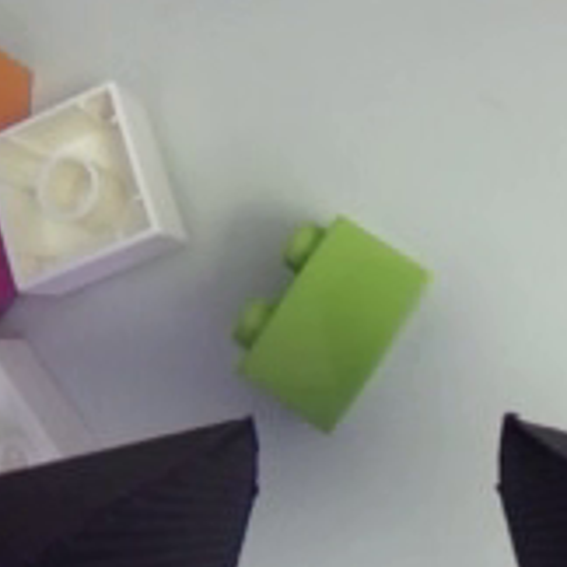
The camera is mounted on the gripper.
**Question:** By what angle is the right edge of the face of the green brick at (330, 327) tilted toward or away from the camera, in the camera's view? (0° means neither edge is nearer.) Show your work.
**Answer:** Normal (right, down, forward): x=-0.15, y=-0.05, z=-0.99
Result: 5 deg toward

